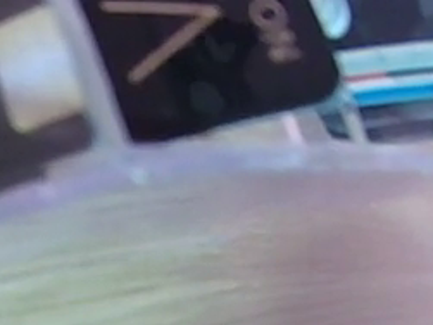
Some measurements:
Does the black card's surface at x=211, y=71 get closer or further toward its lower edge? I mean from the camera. closer
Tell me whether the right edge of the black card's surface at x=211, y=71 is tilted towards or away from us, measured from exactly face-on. towards
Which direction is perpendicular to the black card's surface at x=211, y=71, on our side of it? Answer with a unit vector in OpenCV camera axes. x=-0.21, y=-0.12, z=-0.97
